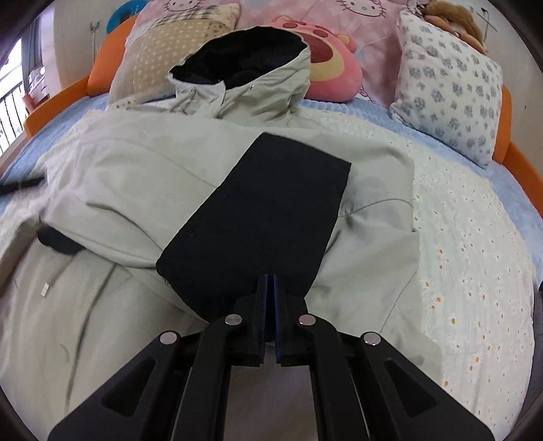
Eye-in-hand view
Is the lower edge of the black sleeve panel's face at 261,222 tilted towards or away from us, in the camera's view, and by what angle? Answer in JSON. {"direction": "towards", "degrees": 35}
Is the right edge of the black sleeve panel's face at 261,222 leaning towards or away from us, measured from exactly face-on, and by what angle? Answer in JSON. {"direction": "away", "degrees": 8}
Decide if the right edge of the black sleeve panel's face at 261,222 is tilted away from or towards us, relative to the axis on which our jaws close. away
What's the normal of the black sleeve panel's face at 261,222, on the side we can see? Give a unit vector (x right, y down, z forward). x=0.16, y=-0.57, z=-0.81
